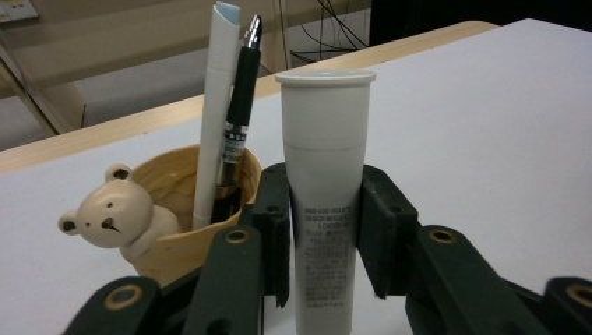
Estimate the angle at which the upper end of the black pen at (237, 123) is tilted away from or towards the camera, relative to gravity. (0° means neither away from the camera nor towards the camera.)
away by 19 degrees
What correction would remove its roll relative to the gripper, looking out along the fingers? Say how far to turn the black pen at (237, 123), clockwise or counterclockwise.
turn it counterclockwise by 13 degrees
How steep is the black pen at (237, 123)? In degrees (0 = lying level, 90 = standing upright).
60 degrees
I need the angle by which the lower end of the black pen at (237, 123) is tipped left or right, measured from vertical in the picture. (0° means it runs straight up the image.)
left by 10 degrees
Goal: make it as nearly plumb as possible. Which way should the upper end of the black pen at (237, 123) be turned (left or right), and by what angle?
turn it left by 25 degrees
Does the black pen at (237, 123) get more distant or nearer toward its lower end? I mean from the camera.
more distant
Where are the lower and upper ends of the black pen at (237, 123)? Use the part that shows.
(220, 223) and (256, 15)
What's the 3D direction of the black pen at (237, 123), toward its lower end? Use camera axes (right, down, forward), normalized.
x=-0.23, y=0.93, z=0.30
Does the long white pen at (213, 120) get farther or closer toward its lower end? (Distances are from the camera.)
farther
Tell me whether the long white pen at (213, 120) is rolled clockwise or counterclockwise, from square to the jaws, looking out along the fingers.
clockwise
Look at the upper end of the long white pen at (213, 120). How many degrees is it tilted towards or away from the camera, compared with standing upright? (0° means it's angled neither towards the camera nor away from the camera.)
away by 16 degrees
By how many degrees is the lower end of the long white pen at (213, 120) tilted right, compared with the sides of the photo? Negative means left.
-7
